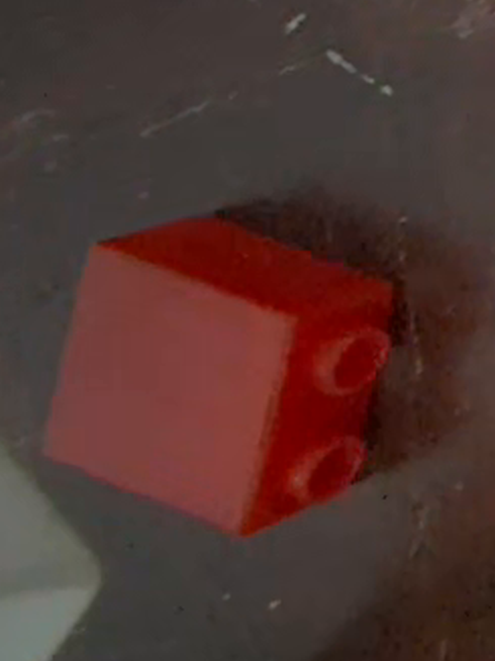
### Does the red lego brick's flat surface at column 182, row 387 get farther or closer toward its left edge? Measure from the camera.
Farther

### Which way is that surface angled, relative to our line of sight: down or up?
Down

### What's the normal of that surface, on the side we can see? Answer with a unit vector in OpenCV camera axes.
(-0.77, 0.21, -0.60)

